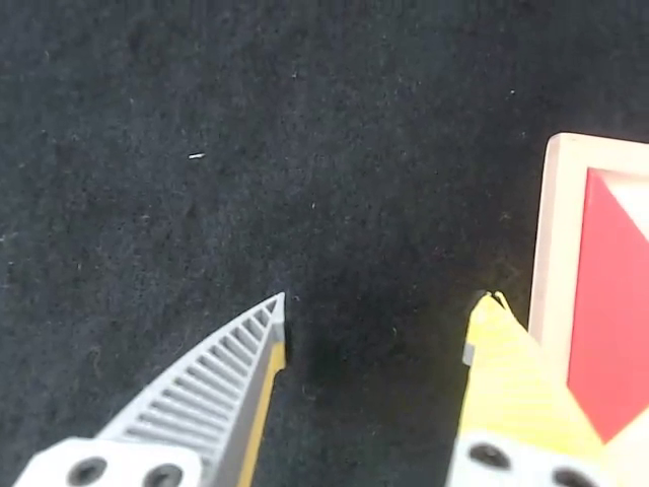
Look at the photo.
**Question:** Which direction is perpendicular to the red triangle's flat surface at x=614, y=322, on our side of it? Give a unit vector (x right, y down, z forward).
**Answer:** x=0.07, y=-0.07, z=-0.99

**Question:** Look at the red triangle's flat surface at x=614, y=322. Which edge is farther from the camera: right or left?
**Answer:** Right

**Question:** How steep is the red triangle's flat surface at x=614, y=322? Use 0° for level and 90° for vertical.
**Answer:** 2 deg

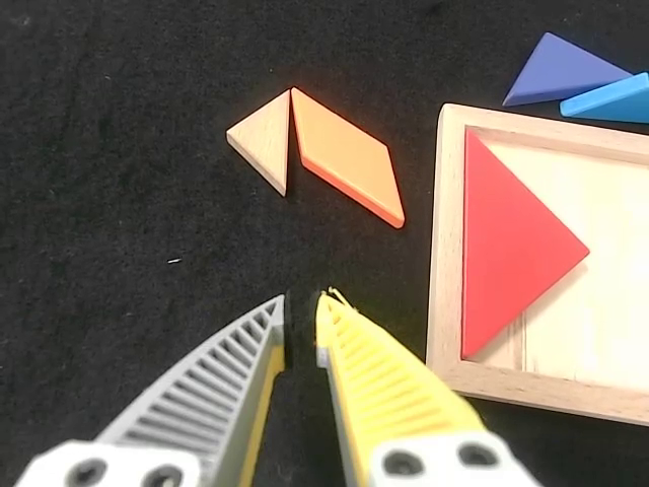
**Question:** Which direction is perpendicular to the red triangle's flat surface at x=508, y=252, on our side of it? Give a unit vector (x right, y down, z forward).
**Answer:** x=0.06, y=-0.38, z=-0.93

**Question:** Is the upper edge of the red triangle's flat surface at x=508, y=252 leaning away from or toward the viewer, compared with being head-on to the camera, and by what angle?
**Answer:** Away by 23 deg

